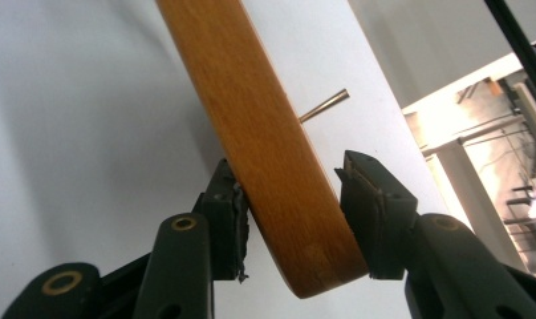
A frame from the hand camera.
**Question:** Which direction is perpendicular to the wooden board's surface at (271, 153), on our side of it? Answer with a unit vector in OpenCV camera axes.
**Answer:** (0.01, -0.08, -1.00)

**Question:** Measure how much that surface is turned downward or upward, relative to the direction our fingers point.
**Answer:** upward by 23 deg

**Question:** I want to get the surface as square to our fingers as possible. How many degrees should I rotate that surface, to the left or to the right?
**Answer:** turn it to the left by 1 deg

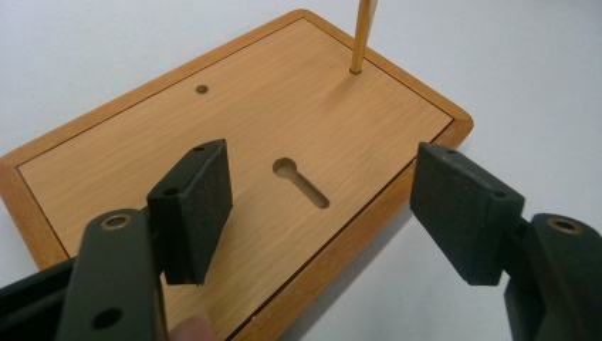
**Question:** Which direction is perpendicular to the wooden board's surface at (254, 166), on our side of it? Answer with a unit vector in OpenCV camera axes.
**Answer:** (0.07, -0.53, -0.84)

